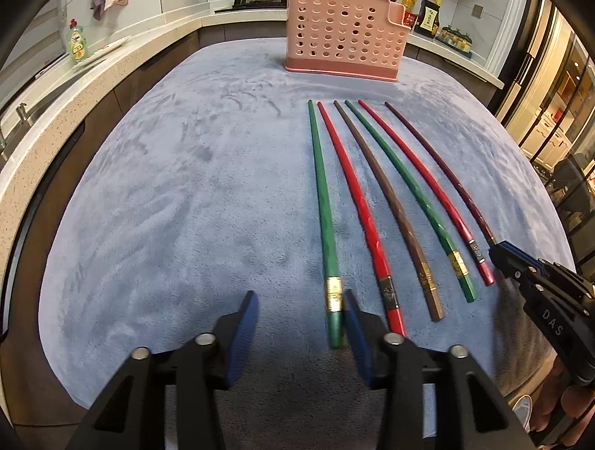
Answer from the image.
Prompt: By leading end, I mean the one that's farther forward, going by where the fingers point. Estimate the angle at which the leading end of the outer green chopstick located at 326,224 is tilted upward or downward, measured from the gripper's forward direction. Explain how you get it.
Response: Ends: upper 309,100; lower 337,349
Axis, lower to upper (right, down, forward): (-0.03, -0.85, 0.52)
Fingers: (-0.01, -0.22, 0.98)
Result: 46° up.

